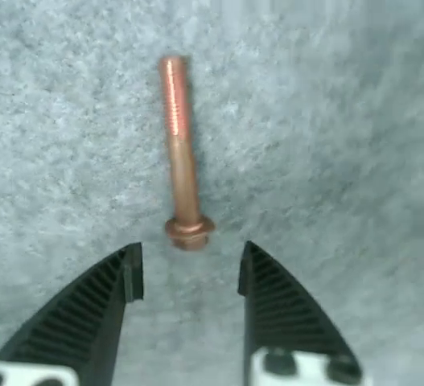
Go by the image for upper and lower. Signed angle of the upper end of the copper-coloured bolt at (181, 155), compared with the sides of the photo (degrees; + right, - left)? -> -6
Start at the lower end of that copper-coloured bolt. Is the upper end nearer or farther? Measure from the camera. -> nearer
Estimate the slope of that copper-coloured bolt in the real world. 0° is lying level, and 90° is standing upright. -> 2 degrees
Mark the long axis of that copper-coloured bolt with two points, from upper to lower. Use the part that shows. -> (170, 55) and (192, 250)
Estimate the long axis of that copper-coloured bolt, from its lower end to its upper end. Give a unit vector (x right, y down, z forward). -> x=-0.07, y=-0.91, z=-0.41
